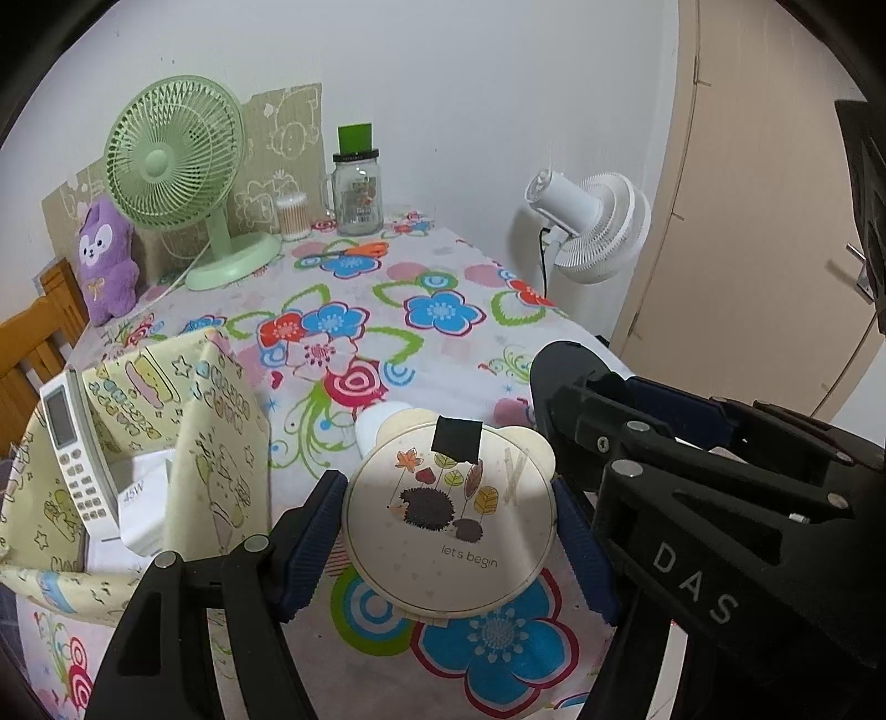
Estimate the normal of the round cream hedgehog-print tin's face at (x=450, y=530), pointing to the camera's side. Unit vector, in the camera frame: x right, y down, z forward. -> (-0.01, -0.68, -0.73)
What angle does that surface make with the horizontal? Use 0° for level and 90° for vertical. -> 6°
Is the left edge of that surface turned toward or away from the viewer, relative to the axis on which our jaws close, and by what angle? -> away from the viewer by 1°
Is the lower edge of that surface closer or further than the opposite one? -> closer
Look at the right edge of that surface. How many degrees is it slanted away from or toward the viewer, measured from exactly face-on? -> away from the viewer by 1°
